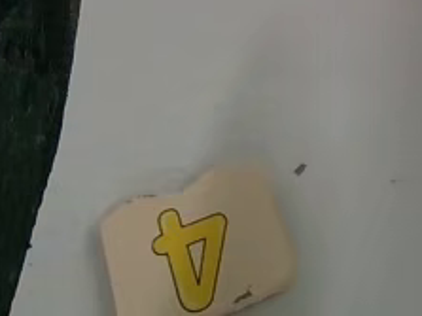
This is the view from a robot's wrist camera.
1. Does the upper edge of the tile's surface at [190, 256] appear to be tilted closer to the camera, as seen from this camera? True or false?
False
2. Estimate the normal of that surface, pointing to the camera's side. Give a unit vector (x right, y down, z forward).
[-0.10, -0.44, -0.89]
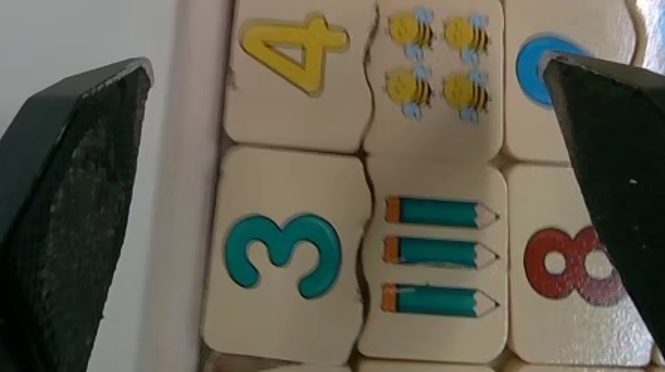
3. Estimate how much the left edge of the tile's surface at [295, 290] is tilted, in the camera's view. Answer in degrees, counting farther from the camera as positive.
0
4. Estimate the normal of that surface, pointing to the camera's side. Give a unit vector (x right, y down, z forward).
[0.06, 0.02, -1.00]
